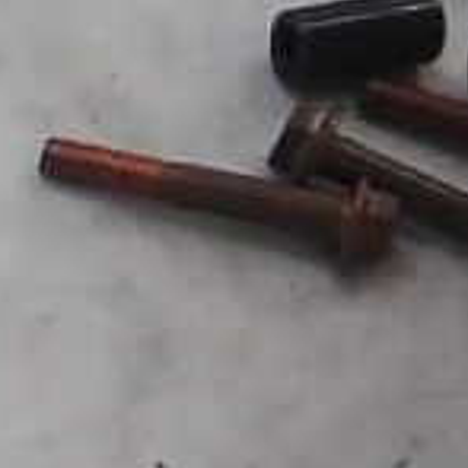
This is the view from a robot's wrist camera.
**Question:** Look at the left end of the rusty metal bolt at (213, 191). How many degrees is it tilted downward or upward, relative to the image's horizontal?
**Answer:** upward by 12 deg

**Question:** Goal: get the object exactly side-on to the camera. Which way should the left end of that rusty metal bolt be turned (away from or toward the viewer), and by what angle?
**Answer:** turn it away from the viewer by 1 deg

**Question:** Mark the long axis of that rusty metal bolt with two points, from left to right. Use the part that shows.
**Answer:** (42, 155) and (394, 230)

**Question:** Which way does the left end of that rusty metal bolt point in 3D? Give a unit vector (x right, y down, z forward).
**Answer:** x=-0.97, y=-0.24, z=-0.03

